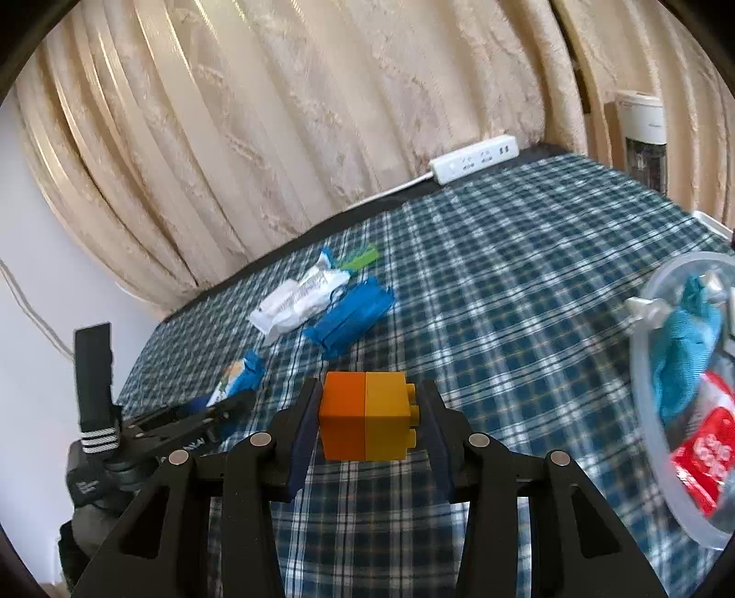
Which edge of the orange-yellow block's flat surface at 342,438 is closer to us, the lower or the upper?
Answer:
Upper
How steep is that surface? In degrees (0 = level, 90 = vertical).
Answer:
73°
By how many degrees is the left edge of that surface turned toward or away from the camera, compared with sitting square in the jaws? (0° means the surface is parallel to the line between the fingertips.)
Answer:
Away by 3°
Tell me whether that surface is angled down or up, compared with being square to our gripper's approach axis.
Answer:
Down
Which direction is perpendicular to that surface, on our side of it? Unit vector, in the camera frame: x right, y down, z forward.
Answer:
(-0.05, 0.35, -0.94)
